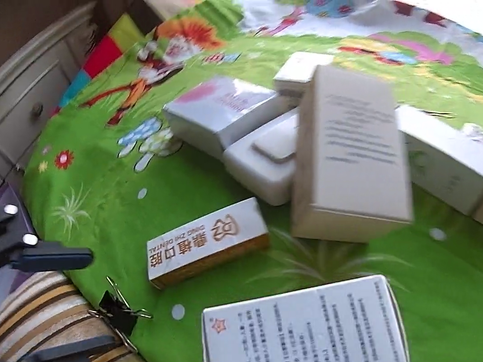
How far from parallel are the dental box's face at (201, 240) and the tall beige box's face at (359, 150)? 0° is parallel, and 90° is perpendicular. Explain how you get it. Normal (right, down, forward): x=-0.22, y=-0.66, z=-0.72
Other normal: x=0.00, y=-0.42, z=-0.91
Result: 21 degrees
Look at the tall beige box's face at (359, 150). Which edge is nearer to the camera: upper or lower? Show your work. Normal (right, down, forward): x=0.00, y=-0.42, z=-0.91
Result: Lower
